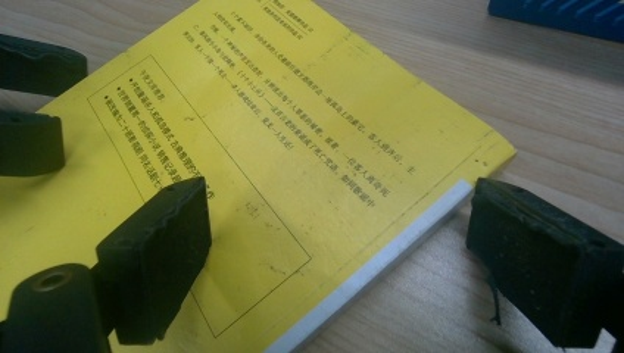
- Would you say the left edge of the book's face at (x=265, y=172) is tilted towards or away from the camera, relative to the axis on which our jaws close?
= away
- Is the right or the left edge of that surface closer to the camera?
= right
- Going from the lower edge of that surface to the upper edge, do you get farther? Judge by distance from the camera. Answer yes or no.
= yes
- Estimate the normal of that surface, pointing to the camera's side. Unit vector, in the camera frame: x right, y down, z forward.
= [-0.16, -0.41, -0.90]
